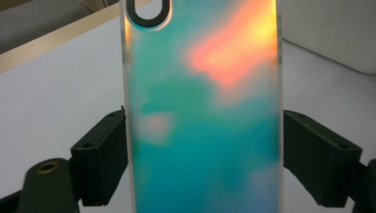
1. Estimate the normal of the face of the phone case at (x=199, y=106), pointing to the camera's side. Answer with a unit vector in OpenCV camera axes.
[0.00, 0.04, -1.00]
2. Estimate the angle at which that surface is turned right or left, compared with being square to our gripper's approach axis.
0 degrees
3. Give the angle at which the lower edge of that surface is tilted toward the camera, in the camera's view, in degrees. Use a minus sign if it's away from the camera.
-3
